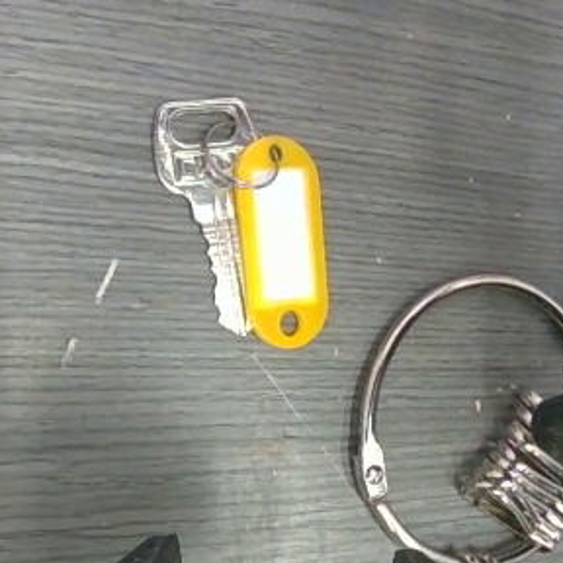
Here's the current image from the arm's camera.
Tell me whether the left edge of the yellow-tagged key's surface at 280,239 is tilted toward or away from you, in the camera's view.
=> toward
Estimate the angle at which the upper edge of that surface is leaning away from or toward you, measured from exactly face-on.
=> 6° away
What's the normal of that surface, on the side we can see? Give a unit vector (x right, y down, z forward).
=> [0.46, -0.04, -0.89]
